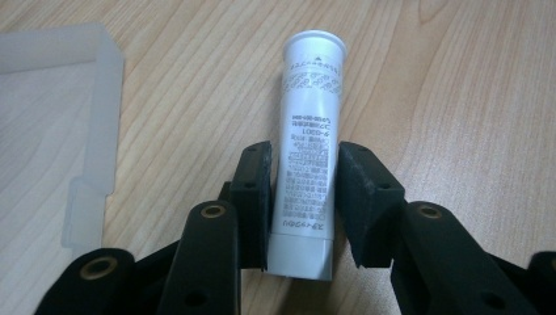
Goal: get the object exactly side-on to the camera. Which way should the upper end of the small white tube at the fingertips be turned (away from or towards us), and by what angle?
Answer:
turn it towards us by 17°
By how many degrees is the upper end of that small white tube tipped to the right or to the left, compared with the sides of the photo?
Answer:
to the right by 2°
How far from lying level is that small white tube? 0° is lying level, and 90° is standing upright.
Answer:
10°
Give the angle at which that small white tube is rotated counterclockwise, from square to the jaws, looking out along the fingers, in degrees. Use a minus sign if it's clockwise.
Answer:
-4
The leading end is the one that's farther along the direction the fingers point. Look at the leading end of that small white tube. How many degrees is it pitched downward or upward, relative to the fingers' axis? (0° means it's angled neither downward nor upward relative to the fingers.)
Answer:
upward by 58°
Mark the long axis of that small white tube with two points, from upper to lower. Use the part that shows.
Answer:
(310,30) and (300,278)
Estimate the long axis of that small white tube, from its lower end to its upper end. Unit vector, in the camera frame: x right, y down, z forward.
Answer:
(0.06, -0.97, 0.23)
